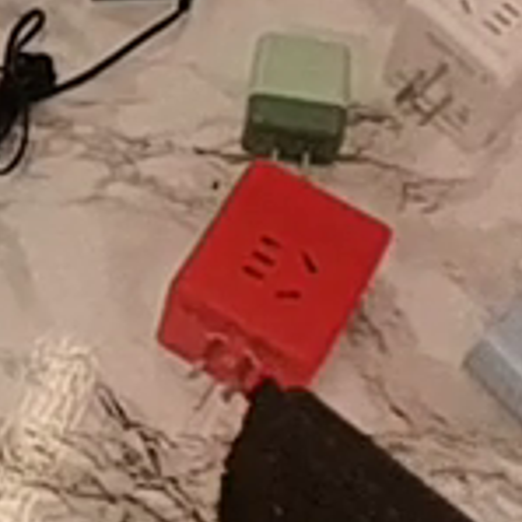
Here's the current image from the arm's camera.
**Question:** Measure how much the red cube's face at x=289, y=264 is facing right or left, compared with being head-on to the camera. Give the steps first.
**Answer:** Normal (right, down, forward): [0.17, -0.39, -0.90]
Result: Right by 12 deg

